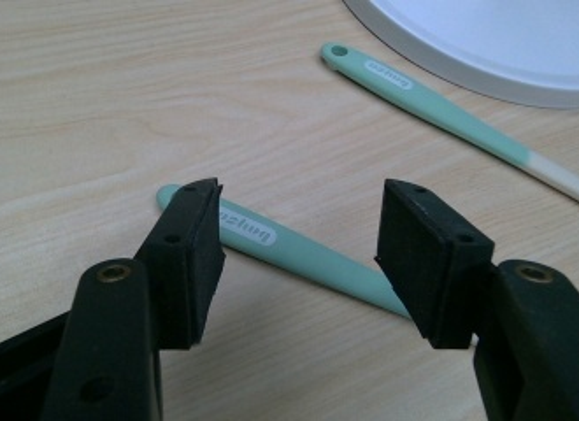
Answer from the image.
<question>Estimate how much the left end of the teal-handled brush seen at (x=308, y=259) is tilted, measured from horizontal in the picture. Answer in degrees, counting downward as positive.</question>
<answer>-24</answer>
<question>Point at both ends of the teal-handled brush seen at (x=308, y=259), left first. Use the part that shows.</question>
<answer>(x=211, y=216) and (x=412, y=305)</answer>
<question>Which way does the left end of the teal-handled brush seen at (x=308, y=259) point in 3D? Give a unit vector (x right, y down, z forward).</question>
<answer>(-0.92, -0.40, 0.01)</answer>
